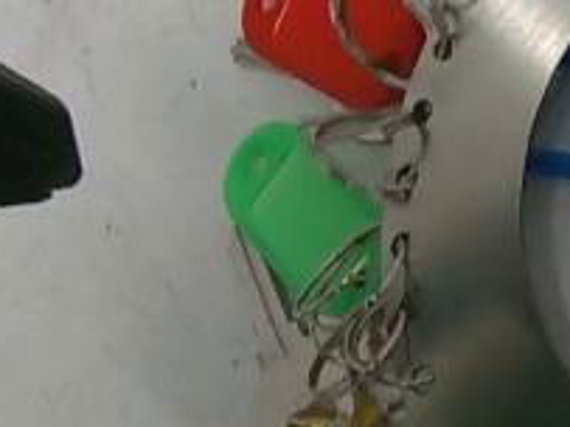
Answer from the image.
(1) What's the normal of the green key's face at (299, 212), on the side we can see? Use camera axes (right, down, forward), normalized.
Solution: [-0.72, -0.26, -0.64]
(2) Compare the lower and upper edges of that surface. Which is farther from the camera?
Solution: The upper edge.
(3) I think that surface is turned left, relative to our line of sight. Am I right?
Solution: Yep.
